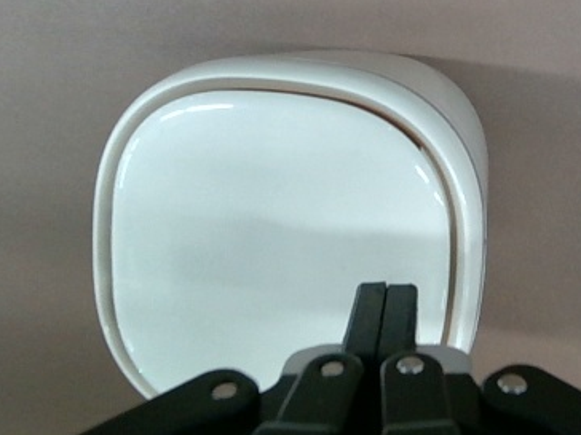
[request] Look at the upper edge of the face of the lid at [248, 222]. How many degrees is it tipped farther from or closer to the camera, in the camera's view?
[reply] 19° closer.
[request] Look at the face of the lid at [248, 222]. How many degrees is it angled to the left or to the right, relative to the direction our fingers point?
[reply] 6° left.
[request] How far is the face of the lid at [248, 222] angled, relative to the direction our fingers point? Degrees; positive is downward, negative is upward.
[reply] -1
